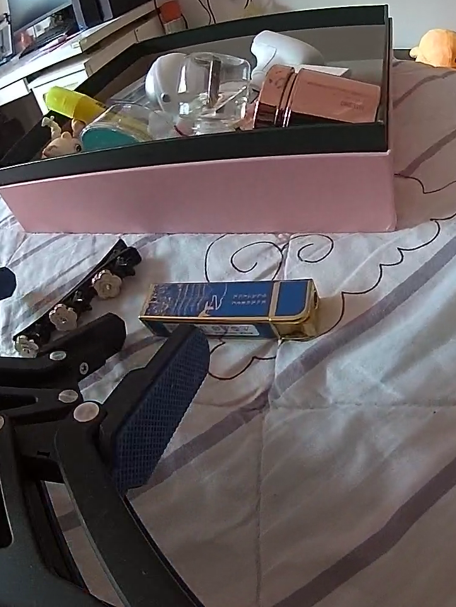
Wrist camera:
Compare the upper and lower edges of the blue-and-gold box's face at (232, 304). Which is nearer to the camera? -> the lower edge
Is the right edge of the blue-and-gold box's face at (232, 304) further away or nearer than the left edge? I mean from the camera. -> nearer
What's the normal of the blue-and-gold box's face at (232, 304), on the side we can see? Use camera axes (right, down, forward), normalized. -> (-0.37, -0.54, -0.76)
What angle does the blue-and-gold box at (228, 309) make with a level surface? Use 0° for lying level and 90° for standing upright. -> 0 degrees
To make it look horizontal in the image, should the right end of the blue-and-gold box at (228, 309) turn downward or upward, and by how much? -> 0 degrees
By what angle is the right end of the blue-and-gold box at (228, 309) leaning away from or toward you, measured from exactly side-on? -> toward me by 25 degrees
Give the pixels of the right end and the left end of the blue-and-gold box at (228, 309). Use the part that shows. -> (318, 307) and (138, 307)
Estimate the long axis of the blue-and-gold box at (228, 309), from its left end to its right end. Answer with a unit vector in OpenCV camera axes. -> (0.91, -0.02, -0.41)
